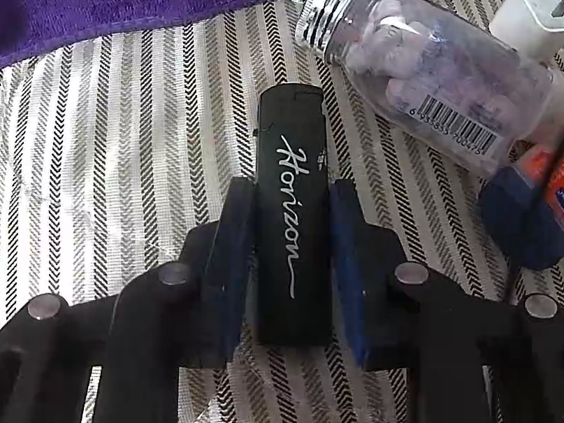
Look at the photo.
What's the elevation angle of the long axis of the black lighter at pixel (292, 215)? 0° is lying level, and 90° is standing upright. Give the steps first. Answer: Ends: upper (291, 84); lower (292, 346)
Axis, lower to upper (right, down, forward): [0.00, -0.98, 0.20]
Up: [0.06, -0.22, -0.97]
Result: 2°
